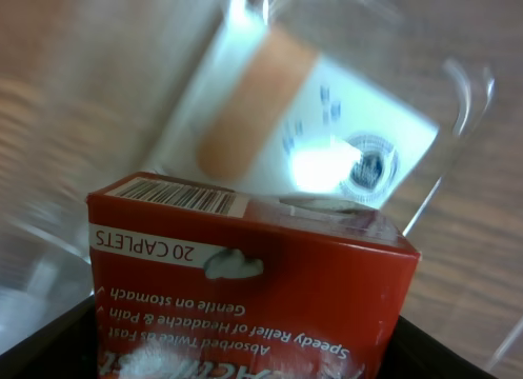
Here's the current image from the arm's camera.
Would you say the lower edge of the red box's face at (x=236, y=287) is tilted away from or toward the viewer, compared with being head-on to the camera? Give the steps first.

Normal (right, down, forward): (0.05, 0.25, -0.97)
Result: Away.

